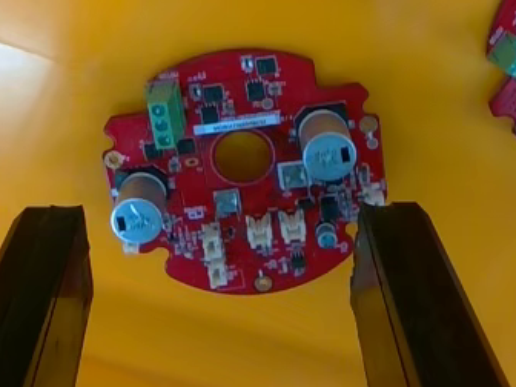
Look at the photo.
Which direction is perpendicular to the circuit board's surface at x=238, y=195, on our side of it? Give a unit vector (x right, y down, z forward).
(0.03, 0.57, -0.82)

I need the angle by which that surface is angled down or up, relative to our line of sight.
Down by 35 degrees.

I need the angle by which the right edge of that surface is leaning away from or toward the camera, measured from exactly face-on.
0 degrees.

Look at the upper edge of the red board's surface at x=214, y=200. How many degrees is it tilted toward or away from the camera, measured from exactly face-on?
Toward by 35 degrees.

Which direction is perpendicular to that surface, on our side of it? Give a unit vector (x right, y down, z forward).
(0.03, 0.57, -0.82)

